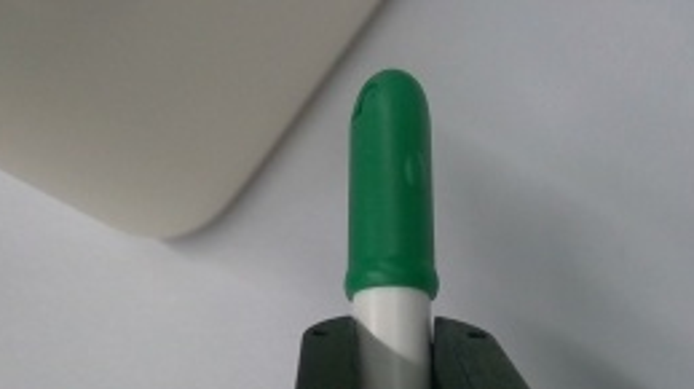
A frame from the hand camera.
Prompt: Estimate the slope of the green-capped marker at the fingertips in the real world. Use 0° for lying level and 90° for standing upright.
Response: 1°

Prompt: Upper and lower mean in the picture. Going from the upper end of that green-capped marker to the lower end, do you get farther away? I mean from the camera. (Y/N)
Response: N

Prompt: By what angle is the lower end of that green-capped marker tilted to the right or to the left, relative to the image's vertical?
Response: 0°

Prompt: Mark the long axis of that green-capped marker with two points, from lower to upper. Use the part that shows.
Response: (392, 297) and (391, 70)

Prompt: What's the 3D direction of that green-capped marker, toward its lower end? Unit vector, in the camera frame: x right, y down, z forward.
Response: (-0.02, 0.87, -0.50)

